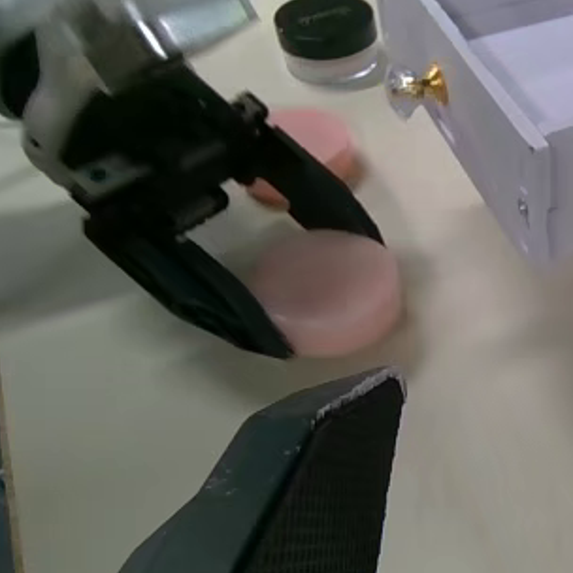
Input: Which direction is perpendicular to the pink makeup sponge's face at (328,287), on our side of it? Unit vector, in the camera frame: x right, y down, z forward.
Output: x=-0.16, y=-0.62, z=-0.77
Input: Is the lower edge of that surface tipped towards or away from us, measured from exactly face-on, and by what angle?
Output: 39° towards
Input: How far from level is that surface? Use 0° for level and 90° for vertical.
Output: 8°
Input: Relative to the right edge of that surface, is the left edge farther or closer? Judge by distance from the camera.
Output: farther
